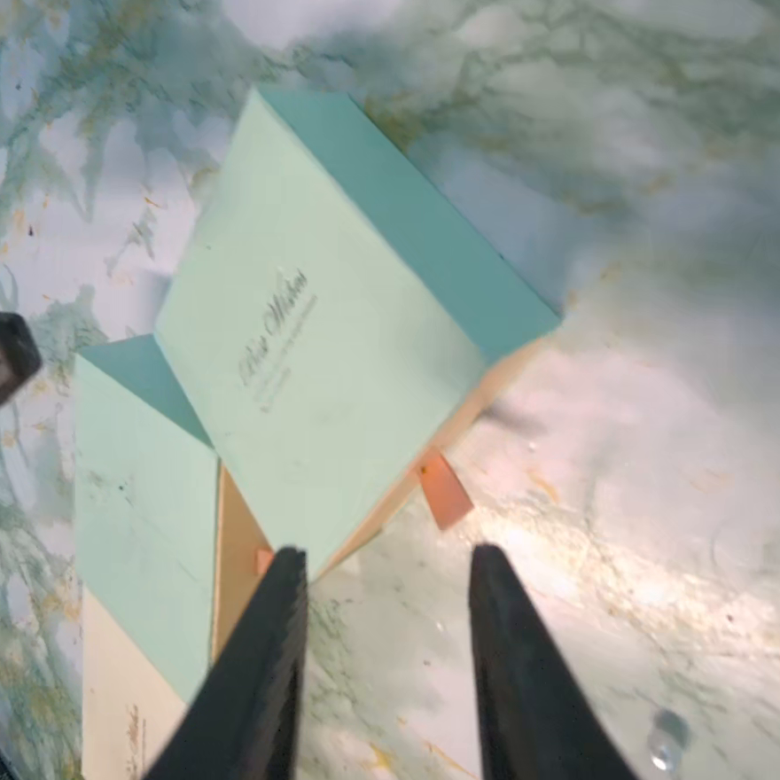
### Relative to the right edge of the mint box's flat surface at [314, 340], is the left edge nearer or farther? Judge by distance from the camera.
Farther.

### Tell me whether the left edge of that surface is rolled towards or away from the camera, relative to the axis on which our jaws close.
Away.

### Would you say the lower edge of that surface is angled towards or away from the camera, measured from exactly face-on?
Away.

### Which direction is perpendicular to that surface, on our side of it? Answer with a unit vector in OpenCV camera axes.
(-0.61, 0.25, -0.76)

